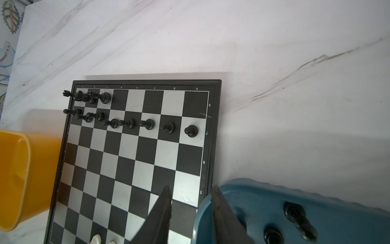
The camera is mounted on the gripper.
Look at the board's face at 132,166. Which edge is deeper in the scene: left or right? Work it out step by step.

Normal (right, down, forward): x=-0.31, y=-0.08, z=-0.95
Result: Left

